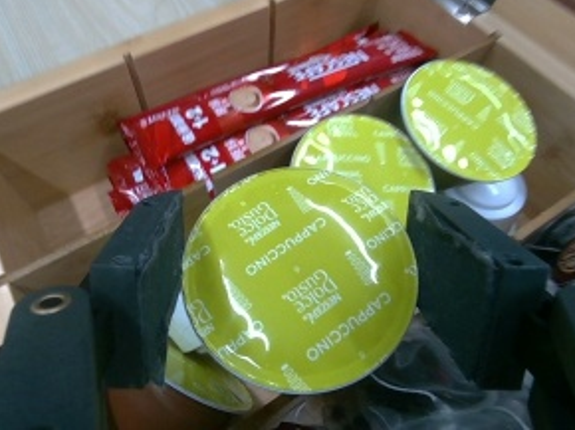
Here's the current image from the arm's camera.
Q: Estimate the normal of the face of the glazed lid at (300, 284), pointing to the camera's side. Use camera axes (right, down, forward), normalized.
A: (0.03, -0.31, -0.95)
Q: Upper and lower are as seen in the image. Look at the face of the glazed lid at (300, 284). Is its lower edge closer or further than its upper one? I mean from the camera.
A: closer
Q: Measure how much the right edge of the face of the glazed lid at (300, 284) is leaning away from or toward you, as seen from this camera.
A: 3 degrees away
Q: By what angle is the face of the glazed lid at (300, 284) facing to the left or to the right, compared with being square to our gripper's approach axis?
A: 3 degrees left
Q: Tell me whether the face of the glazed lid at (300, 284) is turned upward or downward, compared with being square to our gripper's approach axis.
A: up
